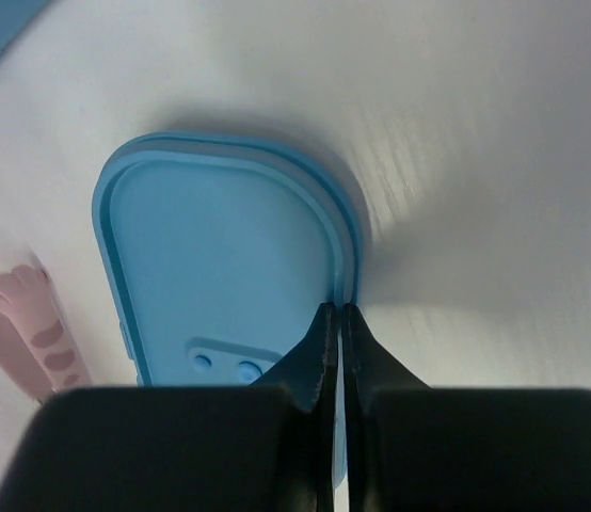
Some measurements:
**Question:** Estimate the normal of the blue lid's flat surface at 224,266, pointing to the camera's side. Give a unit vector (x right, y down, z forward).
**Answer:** [-0.38, 0.44, -0.81]

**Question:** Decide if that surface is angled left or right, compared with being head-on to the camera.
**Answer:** Left.

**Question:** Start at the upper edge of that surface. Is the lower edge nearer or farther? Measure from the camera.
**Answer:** Farther.

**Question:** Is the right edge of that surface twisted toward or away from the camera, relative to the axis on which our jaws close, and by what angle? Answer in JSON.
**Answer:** {"direction": "toward", "degrees": 17}

